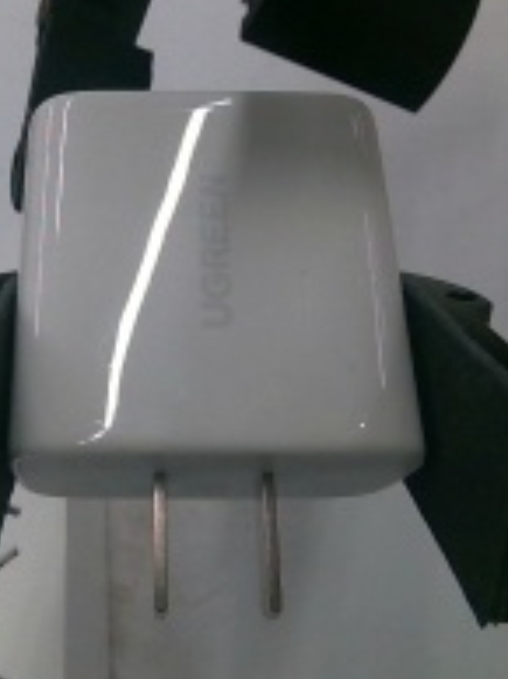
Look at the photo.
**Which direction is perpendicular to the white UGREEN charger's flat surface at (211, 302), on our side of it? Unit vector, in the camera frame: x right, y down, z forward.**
x=0.15, y=-0.37, z=-0.92

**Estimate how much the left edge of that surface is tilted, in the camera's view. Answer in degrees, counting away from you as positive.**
-6

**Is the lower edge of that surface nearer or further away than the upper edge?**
nearer

